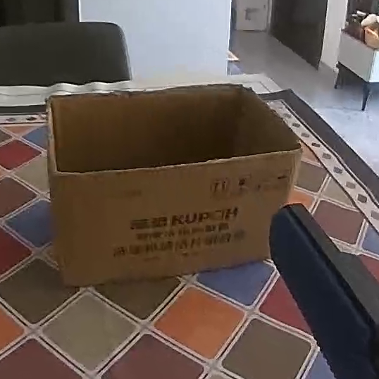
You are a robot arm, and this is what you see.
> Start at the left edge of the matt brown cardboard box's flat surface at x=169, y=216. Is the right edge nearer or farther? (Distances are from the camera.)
farther
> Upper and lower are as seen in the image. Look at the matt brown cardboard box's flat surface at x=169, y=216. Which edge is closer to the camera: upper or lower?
the upper edge
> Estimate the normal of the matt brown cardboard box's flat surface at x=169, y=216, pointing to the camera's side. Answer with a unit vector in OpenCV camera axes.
(0.27, 0.63, -0.73)
